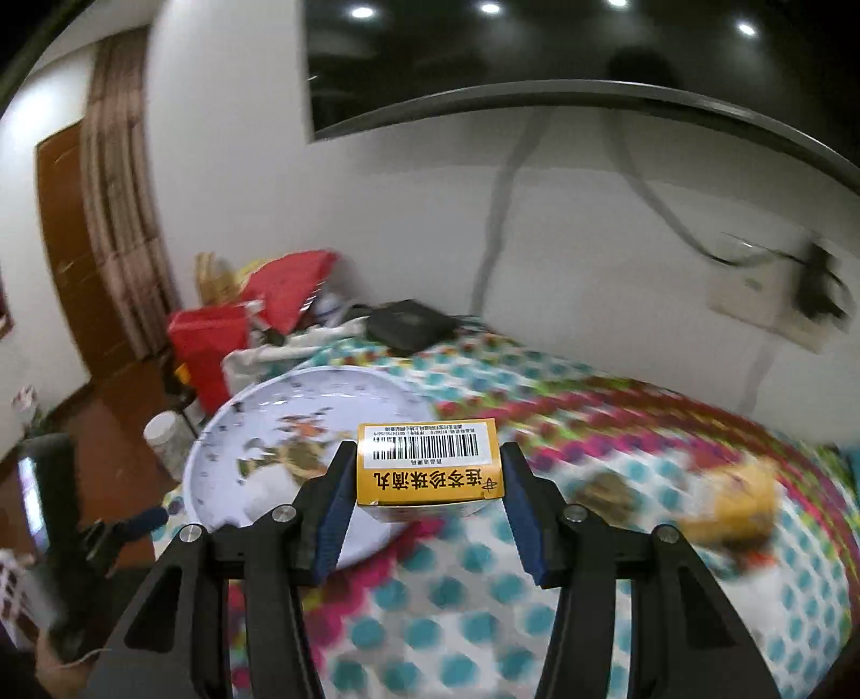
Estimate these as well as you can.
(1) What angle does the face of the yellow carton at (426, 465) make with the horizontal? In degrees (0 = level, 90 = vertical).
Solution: 18 degrees
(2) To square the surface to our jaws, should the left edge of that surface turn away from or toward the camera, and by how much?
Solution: turn it 2 degrees toward the camera
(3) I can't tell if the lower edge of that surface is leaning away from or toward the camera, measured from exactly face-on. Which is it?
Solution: toward
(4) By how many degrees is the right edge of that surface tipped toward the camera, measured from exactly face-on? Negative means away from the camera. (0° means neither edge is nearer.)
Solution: 2
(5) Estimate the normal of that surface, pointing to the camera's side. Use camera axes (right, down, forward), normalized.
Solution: [-0.02, -0.66, -0.75]
